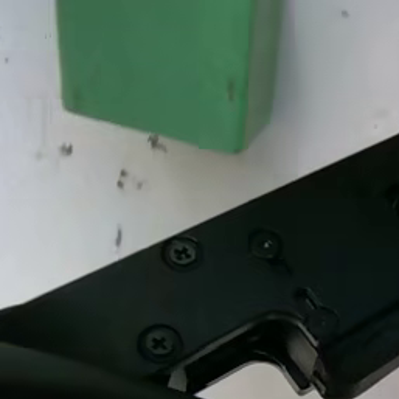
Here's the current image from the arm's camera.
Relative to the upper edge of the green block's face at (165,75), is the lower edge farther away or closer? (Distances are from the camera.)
Farther away
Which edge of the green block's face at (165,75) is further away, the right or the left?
Left
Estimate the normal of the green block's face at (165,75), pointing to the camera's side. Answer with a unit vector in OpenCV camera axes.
[-0.23, 0.35, -0.91]
